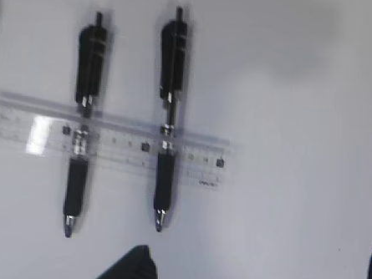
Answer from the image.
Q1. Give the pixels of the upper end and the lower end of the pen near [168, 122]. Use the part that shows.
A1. [177, 6] and [160, 231]

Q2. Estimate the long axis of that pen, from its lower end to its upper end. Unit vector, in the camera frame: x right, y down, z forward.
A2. x=0.09, y=-0.99, z=-0.07

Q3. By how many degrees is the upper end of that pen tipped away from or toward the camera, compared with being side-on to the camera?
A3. 2° toward the camera

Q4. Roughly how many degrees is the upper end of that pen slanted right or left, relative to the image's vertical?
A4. 4° right

